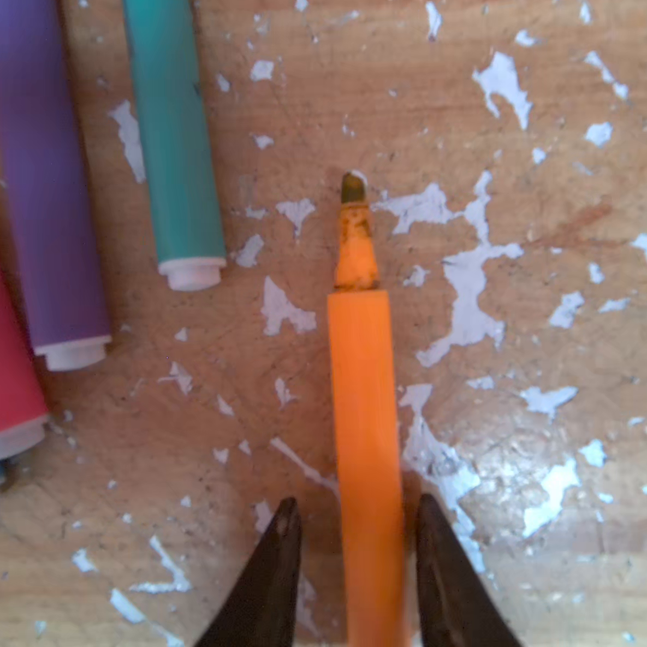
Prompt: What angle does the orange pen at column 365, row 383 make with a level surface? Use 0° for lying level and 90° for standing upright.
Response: 1°

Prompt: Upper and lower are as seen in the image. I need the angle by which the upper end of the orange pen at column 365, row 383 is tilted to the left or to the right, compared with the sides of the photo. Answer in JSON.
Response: {"direction": "left", "degrees": 4}

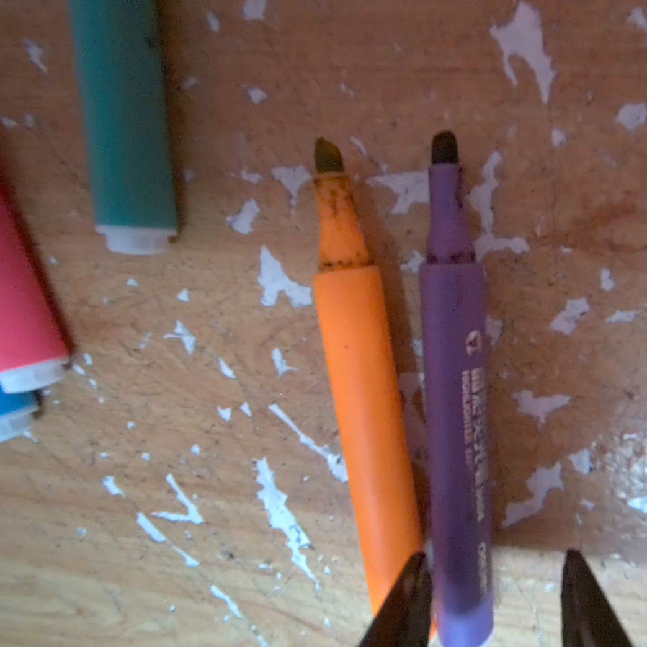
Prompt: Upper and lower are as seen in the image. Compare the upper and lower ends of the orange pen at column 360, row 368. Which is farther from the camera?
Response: lower

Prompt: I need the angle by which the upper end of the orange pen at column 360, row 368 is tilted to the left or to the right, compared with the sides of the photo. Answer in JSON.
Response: {"direction": "left", "degrees": 10}

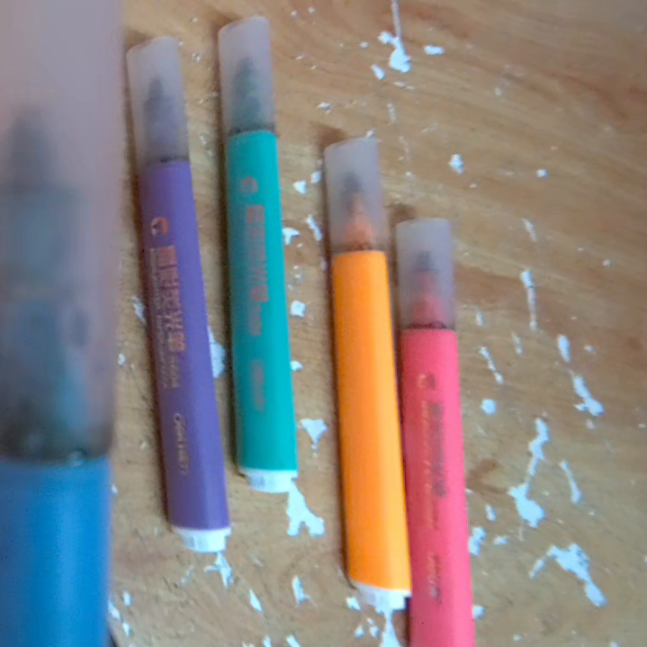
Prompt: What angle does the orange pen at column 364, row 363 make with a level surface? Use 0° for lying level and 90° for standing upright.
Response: 1°

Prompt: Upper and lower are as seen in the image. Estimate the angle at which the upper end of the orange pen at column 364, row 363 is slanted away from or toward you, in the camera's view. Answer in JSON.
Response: {"direction": "away", "degrees": 4}

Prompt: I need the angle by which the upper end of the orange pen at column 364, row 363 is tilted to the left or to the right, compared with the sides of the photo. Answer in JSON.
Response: {"direction": "left", "degrees": 4}

